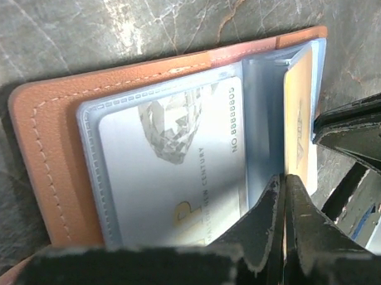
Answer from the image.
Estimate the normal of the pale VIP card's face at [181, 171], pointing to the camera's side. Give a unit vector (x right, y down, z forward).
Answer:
(0.71, 0.22, -0.67)
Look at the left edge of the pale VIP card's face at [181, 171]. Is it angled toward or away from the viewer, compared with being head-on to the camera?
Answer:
toward
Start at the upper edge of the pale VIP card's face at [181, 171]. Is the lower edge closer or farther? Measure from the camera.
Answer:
farther
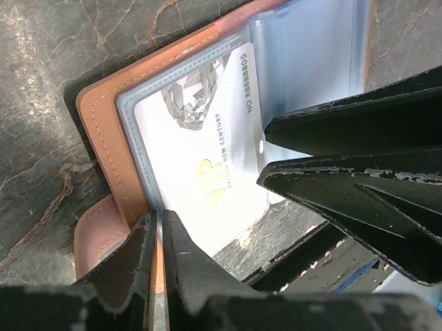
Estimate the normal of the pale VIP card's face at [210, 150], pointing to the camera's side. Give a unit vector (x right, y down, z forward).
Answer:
(0.69, 0.35, -0.63)
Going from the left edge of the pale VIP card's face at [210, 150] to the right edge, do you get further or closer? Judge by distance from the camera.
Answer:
further
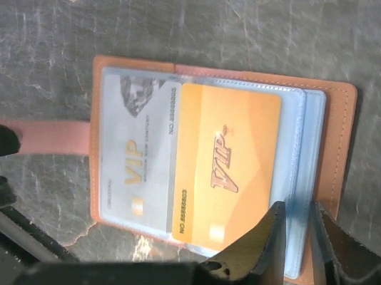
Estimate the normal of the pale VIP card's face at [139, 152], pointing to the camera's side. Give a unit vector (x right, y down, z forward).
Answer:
(-0.63, 0.03, -0.77)
